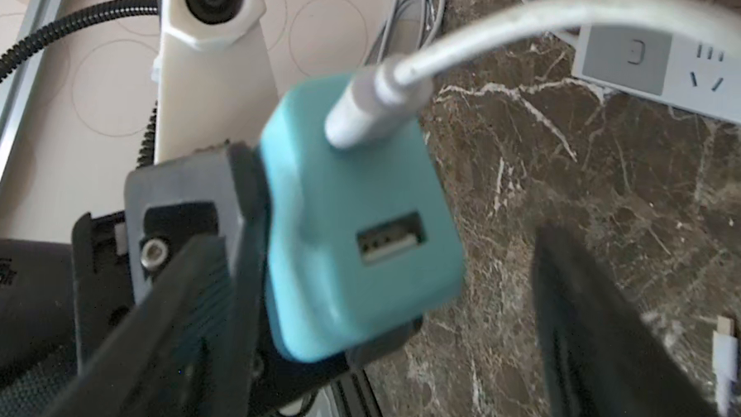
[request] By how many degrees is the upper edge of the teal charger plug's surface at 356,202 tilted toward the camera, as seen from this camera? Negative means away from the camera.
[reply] -8
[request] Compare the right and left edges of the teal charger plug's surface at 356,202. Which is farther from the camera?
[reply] Right.
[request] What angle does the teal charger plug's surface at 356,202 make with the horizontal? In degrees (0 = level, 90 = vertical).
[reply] 82°.
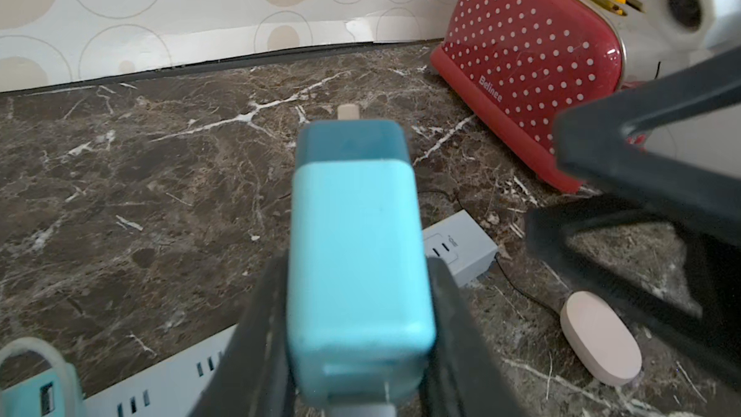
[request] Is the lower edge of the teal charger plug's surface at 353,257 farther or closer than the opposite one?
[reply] Closer.
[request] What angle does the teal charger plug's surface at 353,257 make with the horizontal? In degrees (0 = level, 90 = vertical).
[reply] 19°.
